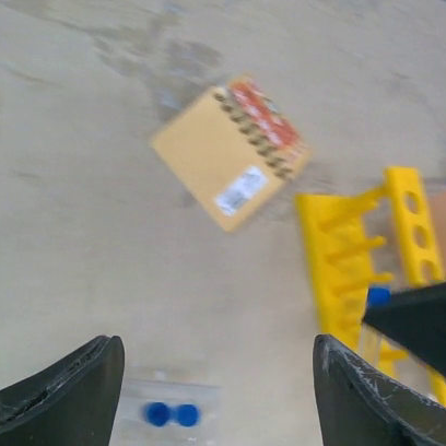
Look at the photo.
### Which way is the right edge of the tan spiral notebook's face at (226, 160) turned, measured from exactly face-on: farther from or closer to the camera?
farther

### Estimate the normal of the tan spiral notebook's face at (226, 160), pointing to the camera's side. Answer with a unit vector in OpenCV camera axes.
[0.26, -0.04, -0.97]

